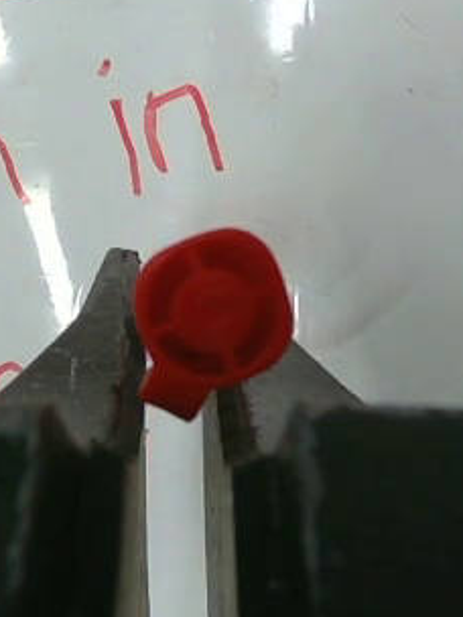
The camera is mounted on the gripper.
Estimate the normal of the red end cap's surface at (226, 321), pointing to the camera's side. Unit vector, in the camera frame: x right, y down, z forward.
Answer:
[0.02, 0.27, -0.96]
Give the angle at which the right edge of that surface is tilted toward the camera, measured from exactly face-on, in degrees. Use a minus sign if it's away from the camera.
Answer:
-1
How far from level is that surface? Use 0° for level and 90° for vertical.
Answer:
36°
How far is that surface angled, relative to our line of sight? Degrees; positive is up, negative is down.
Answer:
-17
